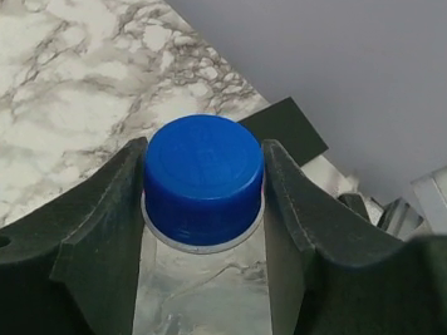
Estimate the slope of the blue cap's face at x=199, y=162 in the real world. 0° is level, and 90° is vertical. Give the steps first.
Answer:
Normal (right, down, forward): [0.03, -0.61, -0.79]
Up: [0.47, -0.44, -0.77]
Result: 27°.
